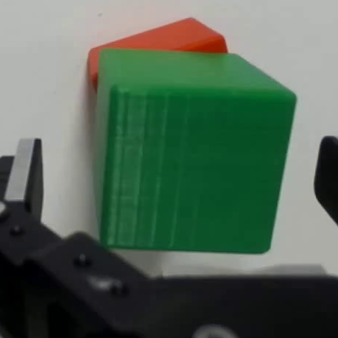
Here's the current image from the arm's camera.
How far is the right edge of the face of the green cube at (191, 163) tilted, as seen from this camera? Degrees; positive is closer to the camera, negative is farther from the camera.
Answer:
-12
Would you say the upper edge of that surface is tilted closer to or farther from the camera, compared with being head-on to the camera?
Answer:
Closer to the camera
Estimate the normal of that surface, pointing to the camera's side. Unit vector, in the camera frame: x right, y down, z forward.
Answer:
(0.14, 0.42, -0.90)
